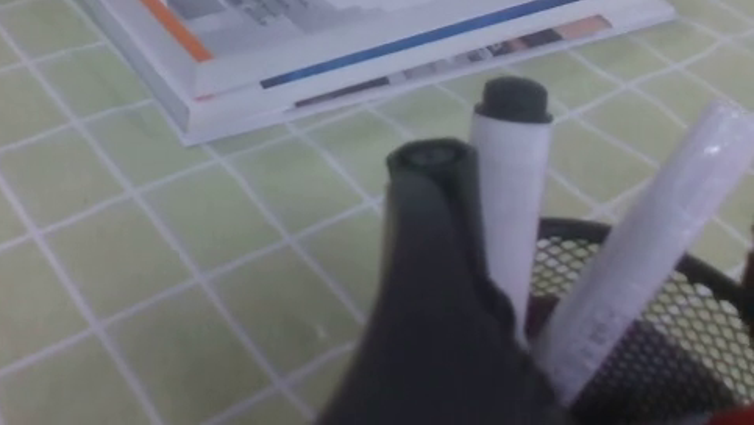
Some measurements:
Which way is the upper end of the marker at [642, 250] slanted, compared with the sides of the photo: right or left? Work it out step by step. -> Ends: upper [746, 111]; lower [541, 386]
Result: right
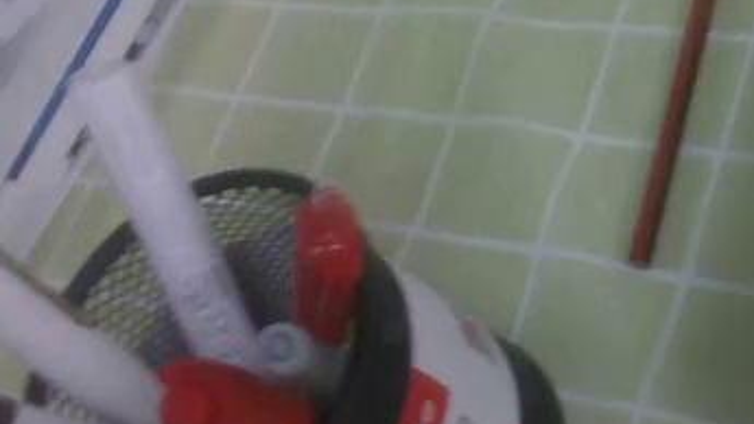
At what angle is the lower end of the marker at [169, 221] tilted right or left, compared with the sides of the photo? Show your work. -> Ends: lower [239, 373]; upper [97, 65]
Result: right by 25 deg
